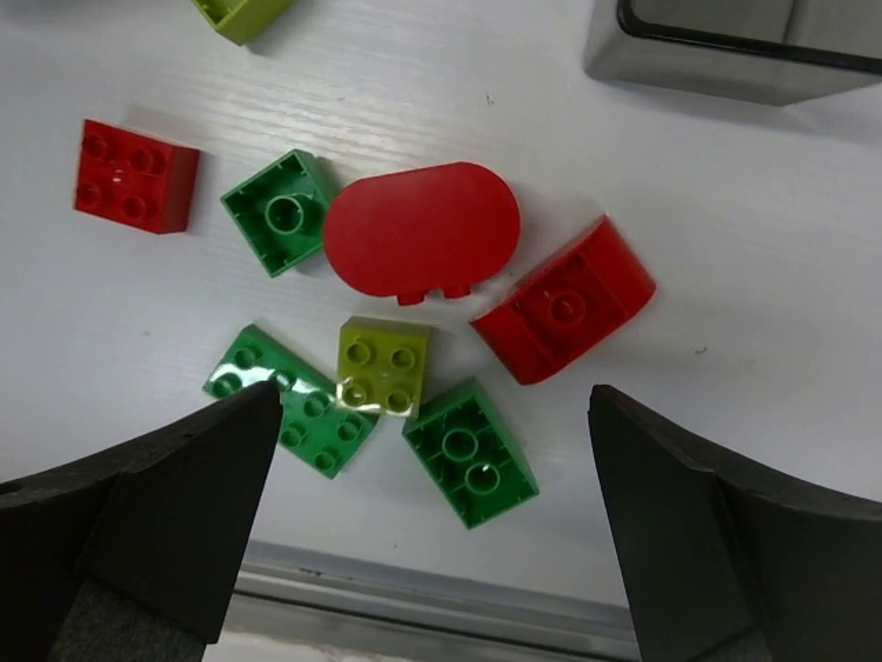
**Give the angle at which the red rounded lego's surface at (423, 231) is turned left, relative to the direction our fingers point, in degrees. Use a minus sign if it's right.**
3

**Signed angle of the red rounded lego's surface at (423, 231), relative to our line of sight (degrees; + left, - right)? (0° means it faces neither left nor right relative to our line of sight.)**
6

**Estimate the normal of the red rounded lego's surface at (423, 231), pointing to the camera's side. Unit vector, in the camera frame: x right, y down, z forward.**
x=-0.07, y=0.27, z=-0.96

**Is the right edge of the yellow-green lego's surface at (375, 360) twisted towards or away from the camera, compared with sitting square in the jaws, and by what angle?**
Towards by 1 deg.

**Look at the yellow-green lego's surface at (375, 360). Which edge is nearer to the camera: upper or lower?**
Upper.

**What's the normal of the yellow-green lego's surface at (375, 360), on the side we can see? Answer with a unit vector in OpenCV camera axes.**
x=-0.05, y=0.19, z=-0.98

